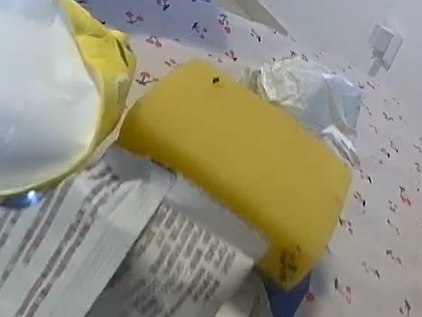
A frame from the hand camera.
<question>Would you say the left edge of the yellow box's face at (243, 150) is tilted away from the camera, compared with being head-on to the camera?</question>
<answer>No</answer>
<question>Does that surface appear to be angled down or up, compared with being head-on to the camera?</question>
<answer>Up</answer>
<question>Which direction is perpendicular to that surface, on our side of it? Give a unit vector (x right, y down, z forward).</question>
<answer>[0.35, -0.65, -0.68]</answer>
